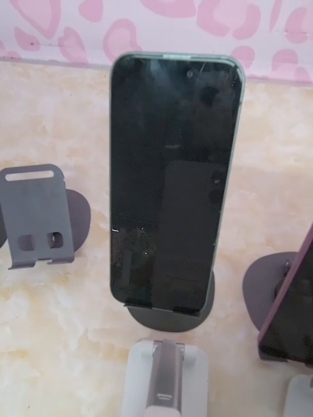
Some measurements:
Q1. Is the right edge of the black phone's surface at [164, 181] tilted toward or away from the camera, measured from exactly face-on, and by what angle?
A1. 8 degrees toward the camera

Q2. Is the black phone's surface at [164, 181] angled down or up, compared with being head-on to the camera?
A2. Down

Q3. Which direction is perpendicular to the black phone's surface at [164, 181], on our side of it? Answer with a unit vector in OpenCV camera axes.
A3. (-0.16, 0.30, -0.94)

